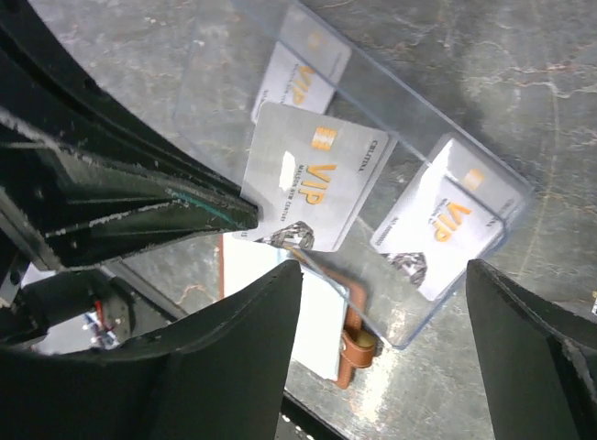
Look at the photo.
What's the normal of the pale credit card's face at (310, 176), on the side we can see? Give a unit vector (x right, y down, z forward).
x=0.07, y=0.75, z=-0.65
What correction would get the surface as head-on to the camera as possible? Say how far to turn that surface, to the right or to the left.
Turn it 6° left.
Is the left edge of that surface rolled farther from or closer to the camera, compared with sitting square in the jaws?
Closer.
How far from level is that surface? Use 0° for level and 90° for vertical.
52°.
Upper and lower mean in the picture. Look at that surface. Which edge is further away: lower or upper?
Lower.
